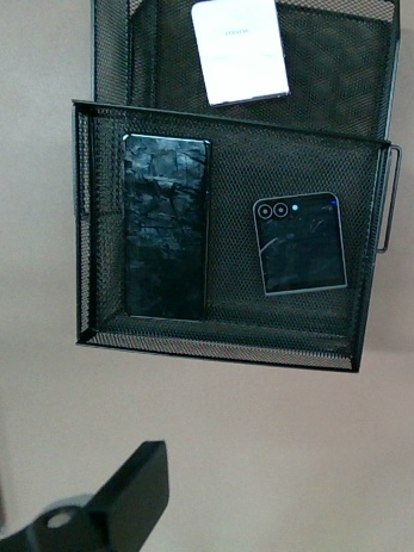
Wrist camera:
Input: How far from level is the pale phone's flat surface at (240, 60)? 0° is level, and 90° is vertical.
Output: 19 degrees
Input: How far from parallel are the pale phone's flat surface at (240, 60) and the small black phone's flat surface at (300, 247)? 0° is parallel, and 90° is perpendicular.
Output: 20 degrees
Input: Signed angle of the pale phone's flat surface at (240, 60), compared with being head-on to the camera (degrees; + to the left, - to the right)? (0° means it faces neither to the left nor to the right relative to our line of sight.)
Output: 3
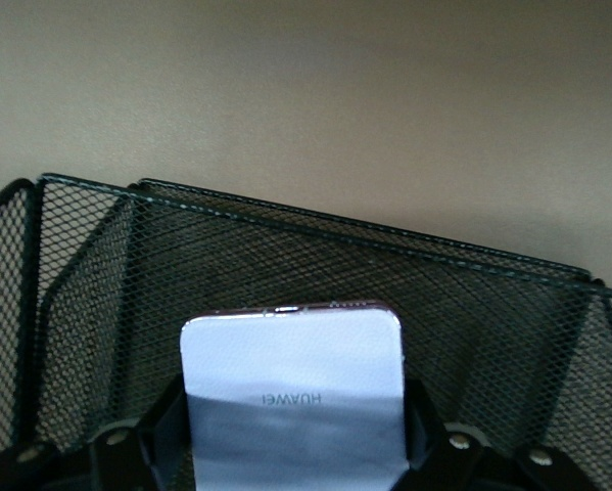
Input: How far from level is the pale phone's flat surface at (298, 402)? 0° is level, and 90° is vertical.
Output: 4 degrees
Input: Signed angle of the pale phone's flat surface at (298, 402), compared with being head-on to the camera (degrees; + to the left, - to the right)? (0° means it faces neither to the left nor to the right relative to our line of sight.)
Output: 7
